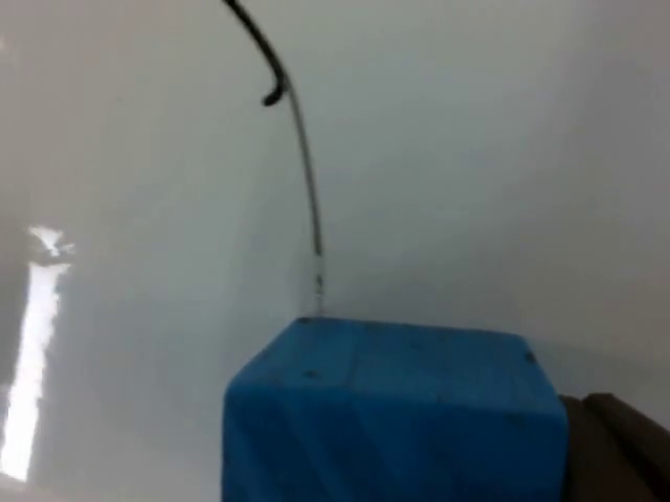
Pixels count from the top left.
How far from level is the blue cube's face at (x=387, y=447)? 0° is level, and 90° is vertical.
8°
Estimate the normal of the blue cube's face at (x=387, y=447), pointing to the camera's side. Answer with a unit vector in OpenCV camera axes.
(-0.15, -0.04, -0.99)
